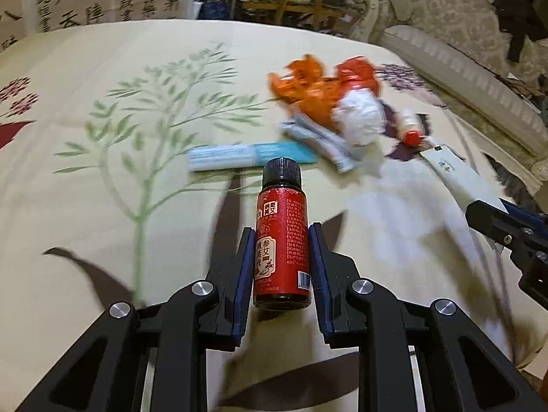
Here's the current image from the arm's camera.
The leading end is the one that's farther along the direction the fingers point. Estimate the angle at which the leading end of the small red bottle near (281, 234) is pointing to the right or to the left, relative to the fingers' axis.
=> 1° left.
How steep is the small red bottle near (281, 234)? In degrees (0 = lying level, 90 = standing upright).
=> 5°.
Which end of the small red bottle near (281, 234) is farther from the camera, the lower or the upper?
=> Upper.
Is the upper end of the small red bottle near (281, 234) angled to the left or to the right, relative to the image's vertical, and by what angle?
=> 1° left.
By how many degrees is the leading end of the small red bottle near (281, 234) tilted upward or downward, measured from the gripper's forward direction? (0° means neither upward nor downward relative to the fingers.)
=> 36° up.
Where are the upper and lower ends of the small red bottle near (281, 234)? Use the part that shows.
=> (279, 157) and (282, 310)
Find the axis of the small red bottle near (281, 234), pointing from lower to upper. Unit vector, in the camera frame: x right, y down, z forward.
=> [0.00, -0.86, 0.51]
